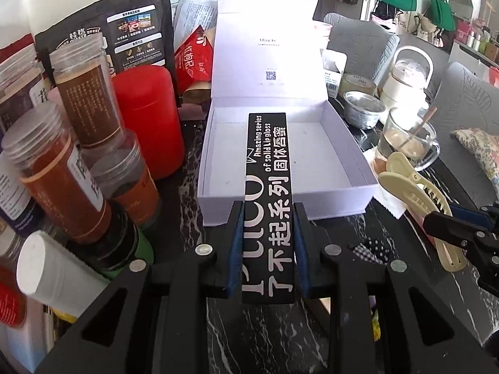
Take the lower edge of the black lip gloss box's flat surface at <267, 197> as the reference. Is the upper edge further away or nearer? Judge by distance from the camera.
further away
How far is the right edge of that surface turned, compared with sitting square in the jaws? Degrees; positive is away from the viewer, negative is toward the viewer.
-3
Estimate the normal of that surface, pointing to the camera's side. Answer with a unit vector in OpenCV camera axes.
[-0.11, -0.42, -0.90]
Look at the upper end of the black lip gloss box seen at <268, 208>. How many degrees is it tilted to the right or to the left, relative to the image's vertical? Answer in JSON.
{"direction": "right", "degrees": 1}
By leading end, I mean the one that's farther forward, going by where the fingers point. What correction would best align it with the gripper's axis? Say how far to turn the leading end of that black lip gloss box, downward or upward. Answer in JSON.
{"turn": "down", "degrees": 41}
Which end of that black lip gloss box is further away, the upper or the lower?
upper
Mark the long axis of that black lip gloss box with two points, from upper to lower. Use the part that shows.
<269, 112> and <266, 304>
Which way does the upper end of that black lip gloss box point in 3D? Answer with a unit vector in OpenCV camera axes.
[0.06, -0.91, 0.41]
